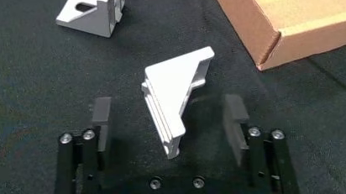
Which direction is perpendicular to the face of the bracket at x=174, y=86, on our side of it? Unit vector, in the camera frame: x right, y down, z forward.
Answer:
[0.07, -0.45, -0.89]
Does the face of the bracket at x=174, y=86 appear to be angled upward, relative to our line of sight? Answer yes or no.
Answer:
Yes.
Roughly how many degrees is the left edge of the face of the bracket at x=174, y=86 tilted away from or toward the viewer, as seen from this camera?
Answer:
Toward the viewer by 5°.
